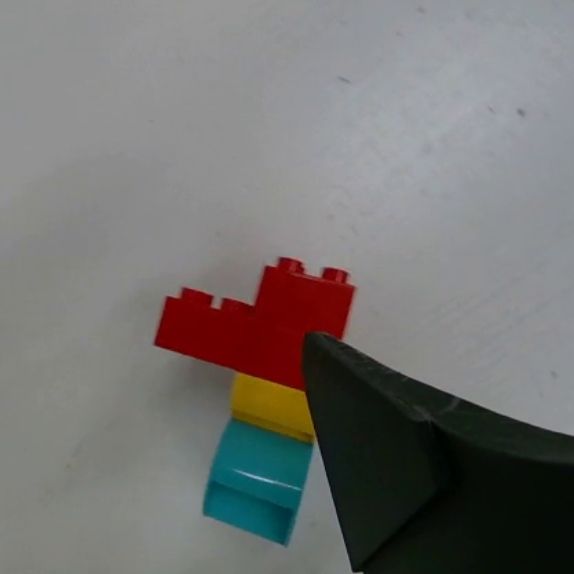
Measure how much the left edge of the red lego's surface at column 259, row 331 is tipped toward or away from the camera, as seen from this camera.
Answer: 7 degrees away
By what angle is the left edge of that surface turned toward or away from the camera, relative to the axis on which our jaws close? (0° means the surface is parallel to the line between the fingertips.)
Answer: 17 degrees away
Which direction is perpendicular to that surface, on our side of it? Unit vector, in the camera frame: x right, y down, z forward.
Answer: x=-0.07, y=-0.09, z=-0.99
